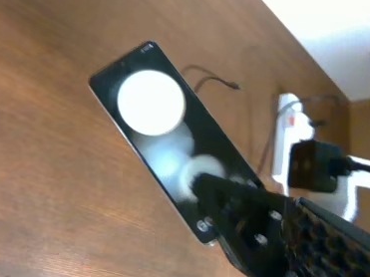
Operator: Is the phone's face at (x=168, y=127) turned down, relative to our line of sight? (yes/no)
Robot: No.
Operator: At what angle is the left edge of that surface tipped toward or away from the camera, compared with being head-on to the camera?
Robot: 11 degrees toward the camera.
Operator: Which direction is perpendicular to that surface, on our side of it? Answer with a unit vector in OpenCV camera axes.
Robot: [0.23, -0.11, -0.97]
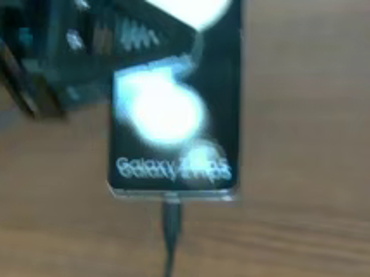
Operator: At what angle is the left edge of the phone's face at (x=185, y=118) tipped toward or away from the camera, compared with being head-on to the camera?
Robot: 3 degrees toward the camera.
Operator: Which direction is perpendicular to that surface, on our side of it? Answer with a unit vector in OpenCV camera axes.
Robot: [0.05, -0.34, -0.94]
